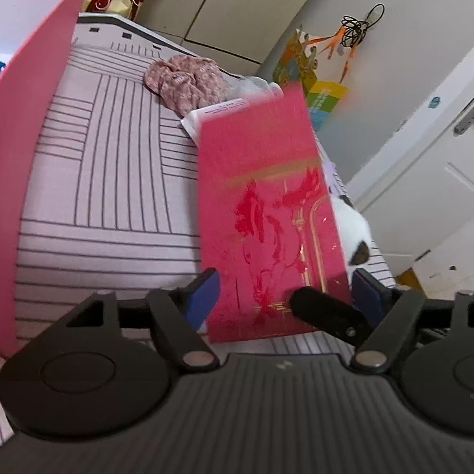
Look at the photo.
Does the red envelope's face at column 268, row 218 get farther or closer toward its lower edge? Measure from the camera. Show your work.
Normal (right, down, forward): x=-0.36, y=-0.27, z=-0.89
Result: Closer.
